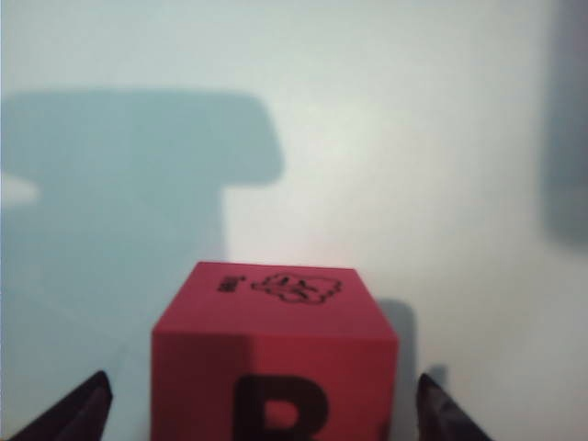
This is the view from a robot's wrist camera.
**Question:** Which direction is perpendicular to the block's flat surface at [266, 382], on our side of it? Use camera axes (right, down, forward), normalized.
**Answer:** x=0.04, y=0.14, z=-0.99

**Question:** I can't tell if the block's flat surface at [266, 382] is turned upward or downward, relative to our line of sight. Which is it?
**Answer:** Down.

